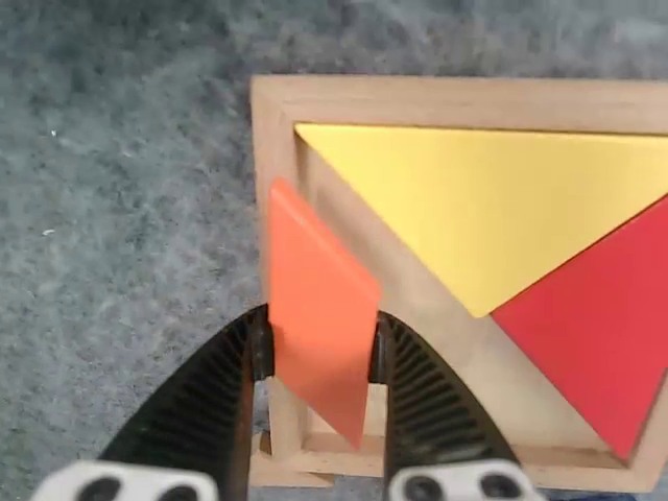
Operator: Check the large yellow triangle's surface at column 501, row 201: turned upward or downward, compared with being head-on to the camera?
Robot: Downward
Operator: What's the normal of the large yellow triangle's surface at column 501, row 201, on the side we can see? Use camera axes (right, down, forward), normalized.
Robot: (-0.03, 0.46, -0.89)
